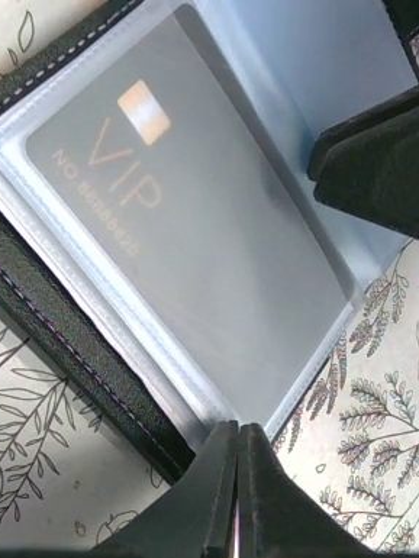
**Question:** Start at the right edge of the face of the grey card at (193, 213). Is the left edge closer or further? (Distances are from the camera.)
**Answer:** Closer

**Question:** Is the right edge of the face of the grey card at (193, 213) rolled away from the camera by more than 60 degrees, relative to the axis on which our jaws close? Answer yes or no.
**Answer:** No

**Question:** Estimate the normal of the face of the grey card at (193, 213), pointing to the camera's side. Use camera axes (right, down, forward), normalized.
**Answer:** x=0.63, y=-0.05, z=-0.77

